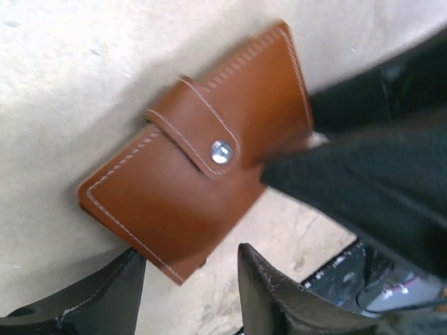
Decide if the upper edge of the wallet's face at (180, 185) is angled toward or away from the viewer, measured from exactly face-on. toward
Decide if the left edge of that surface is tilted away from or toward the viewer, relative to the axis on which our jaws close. toward
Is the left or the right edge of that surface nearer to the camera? the left edge
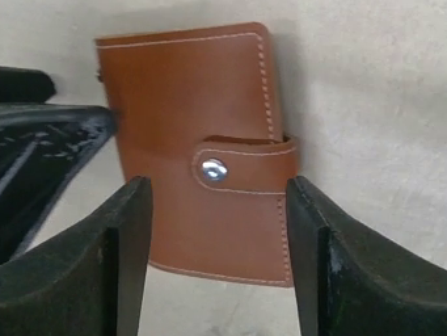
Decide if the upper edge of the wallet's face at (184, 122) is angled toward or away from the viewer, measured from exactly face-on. toward
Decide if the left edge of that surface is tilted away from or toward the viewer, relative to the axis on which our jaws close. away
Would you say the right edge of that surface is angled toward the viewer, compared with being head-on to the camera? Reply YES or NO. YES
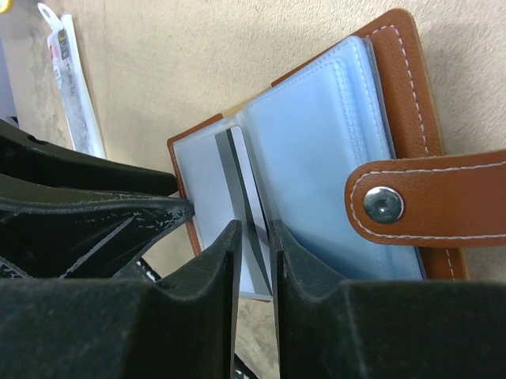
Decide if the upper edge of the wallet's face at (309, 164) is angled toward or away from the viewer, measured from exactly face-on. toward
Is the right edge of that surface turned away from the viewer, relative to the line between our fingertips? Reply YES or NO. NO
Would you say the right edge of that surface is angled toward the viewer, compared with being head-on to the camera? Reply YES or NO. YES
